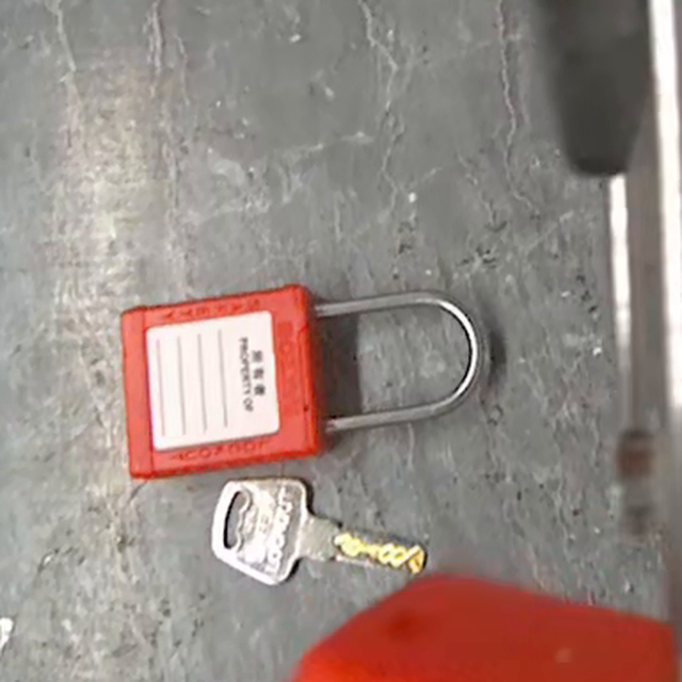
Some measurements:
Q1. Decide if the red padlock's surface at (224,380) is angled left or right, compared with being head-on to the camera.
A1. Left

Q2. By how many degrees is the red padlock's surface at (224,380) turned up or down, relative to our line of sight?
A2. Up by 3 deg

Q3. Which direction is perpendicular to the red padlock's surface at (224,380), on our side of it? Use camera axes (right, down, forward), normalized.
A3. [-0.17, -0.08, -0.98]

